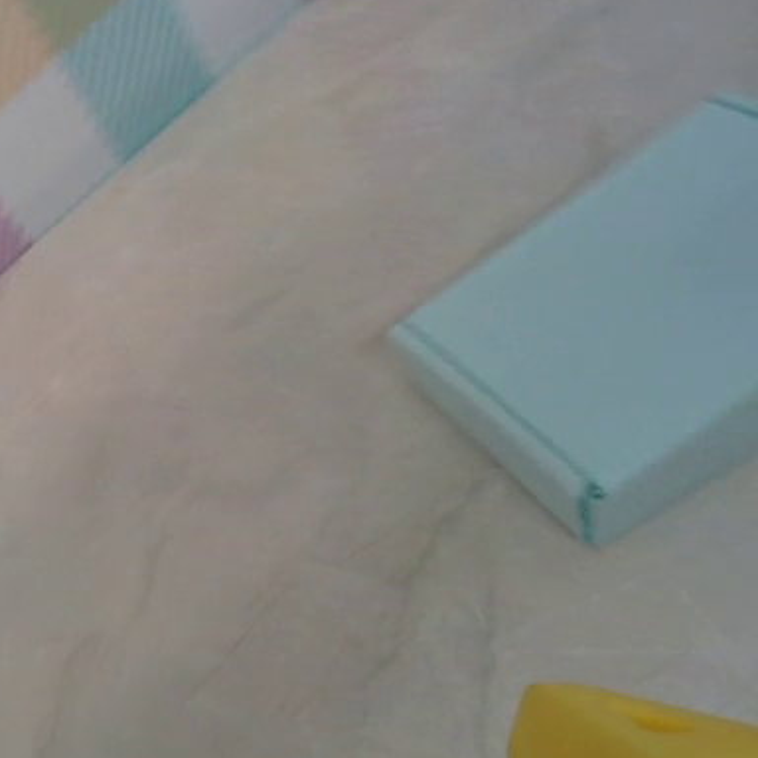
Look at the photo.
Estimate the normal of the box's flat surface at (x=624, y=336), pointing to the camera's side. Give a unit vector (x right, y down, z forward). (-0.21, -0.54, -0.81)
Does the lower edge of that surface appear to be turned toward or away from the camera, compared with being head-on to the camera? toward
